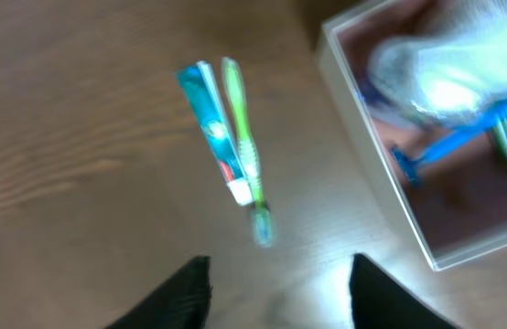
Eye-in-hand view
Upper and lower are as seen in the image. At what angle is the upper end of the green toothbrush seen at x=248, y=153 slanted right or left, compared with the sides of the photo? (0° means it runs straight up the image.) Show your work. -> Ends: upper x=228, y=57; lower x=268, y=247
Result: Left by 12 degrees
